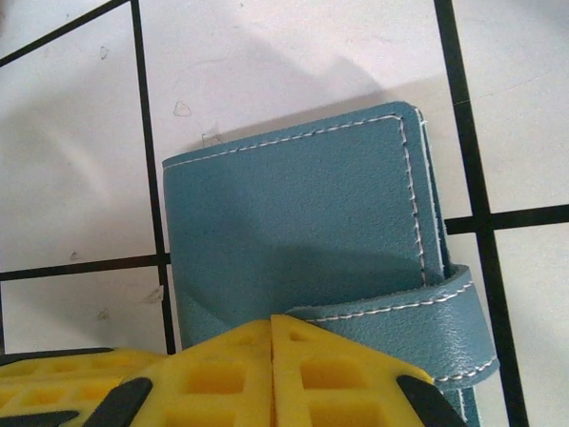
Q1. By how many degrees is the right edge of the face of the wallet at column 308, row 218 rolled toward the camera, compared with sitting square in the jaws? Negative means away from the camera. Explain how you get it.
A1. Normal (right, down, forward): x=-0.38, y=0.00, z=-0.92
Line between the fingertips: x=1.00, y=-0.02, z=0.04
Result: 25

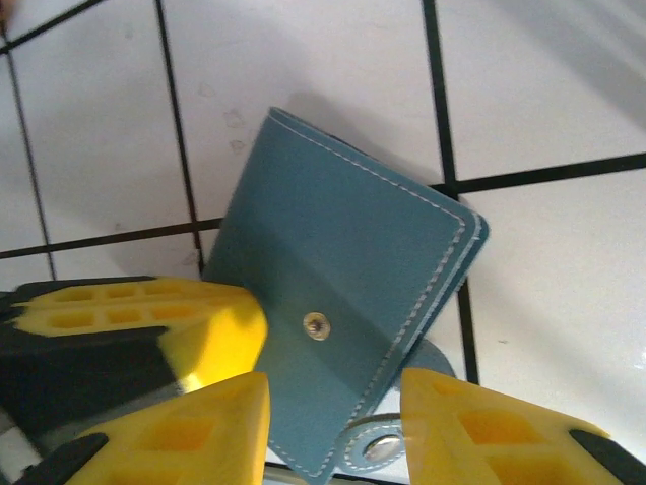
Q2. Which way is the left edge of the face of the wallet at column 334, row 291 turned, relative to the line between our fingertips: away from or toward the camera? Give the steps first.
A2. Normal (right, down, forward): x=-0.47, y=0.15, z=-0.87
Line between the fingertips: x=1.00, y=-0.02, z=-0.02
Result: Away.

